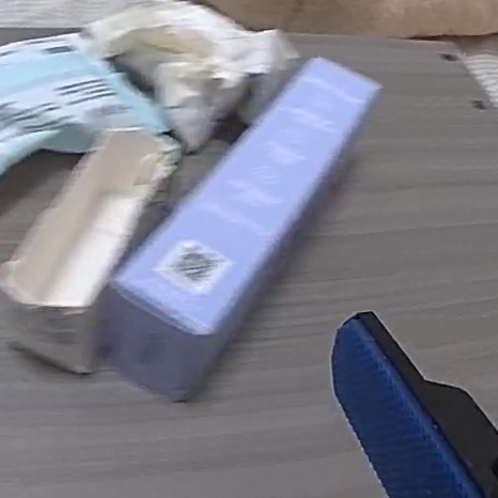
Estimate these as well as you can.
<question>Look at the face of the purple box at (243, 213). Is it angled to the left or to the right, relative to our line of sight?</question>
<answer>To the right.</answer>
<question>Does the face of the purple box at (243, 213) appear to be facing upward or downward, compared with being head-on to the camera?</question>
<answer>Upward.</answer>
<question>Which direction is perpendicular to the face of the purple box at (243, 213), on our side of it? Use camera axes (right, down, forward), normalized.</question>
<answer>(0.25, -0.61, -0.75)</answer>
